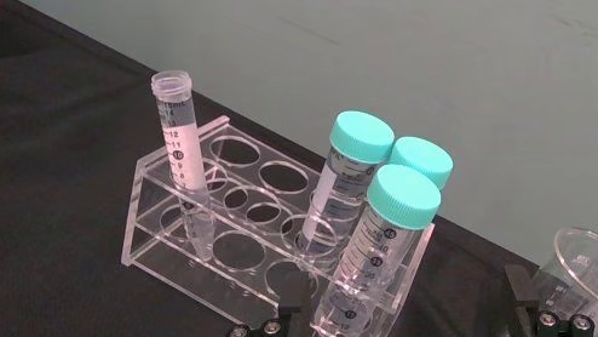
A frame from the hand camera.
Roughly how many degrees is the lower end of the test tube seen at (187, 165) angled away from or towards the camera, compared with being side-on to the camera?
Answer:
33 deg away from the camera.
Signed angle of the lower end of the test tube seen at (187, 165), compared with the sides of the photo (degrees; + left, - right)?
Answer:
-12
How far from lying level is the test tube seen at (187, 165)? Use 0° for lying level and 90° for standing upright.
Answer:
70 deg.
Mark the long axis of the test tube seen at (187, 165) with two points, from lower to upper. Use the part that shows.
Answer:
(207, 260) and (168, 71)
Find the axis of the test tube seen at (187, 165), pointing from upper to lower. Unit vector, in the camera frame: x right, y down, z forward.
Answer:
x=0.07, y=0.82, z=0.57
